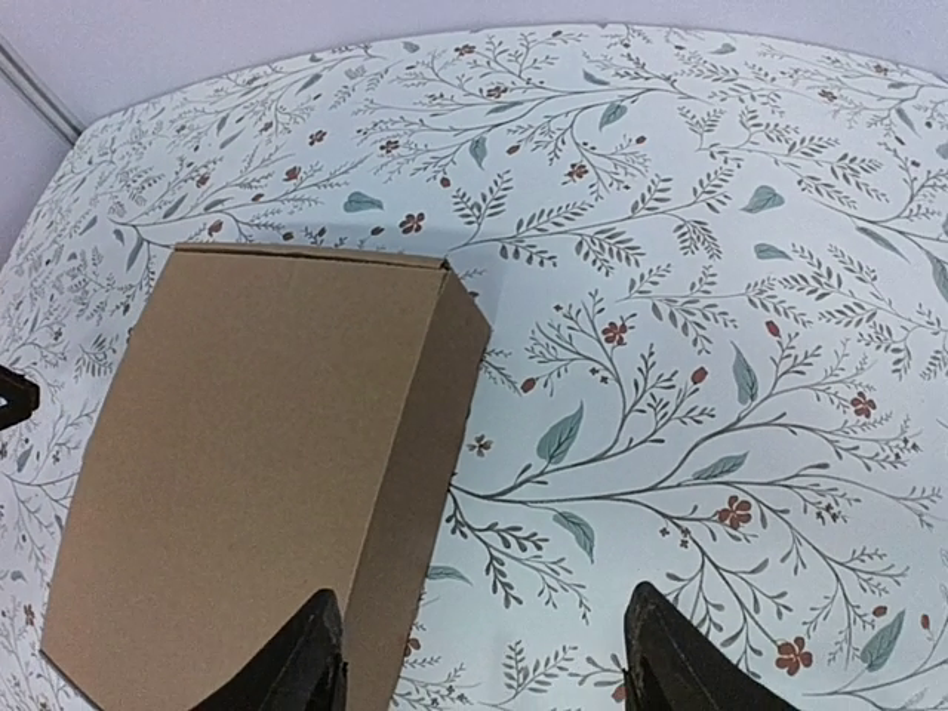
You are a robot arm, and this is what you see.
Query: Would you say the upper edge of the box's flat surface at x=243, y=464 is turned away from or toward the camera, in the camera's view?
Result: Away
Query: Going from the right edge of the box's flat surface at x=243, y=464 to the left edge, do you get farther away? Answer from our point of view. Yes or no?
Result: Yes
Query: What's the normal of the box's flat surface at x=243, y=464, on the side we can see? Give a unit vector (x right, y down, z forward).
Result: (-0.21, -0.40, -0.89)
